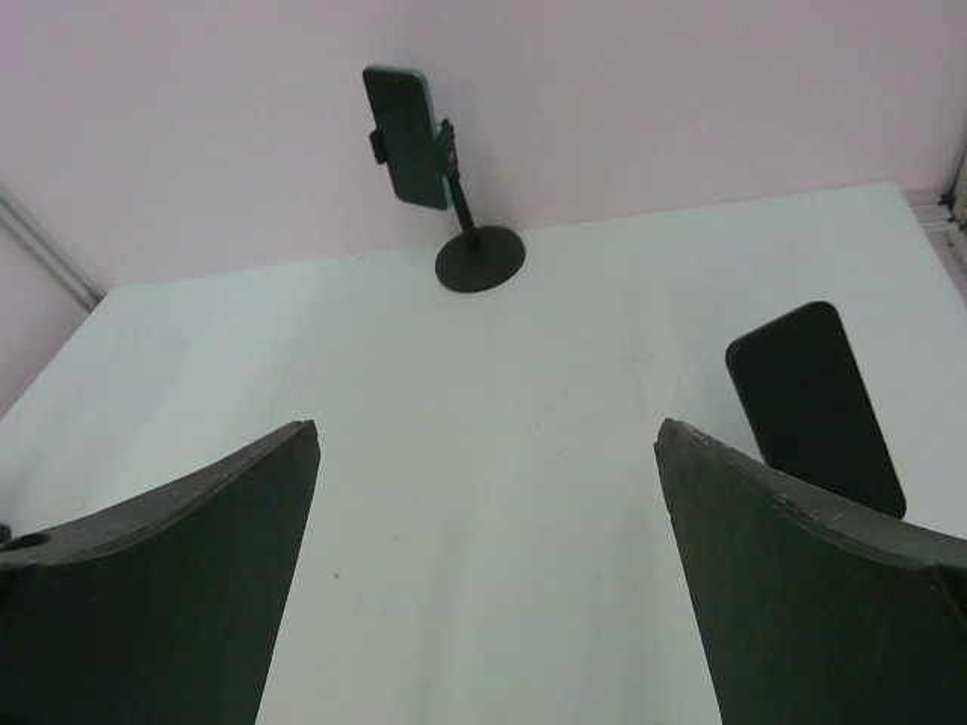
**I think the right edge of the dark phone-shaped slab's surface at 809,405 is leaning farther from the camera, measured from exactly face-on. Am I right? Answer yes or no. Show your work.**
Normal (right, down, forward): (0.08, 0.15, -0.99)
Result: Yes

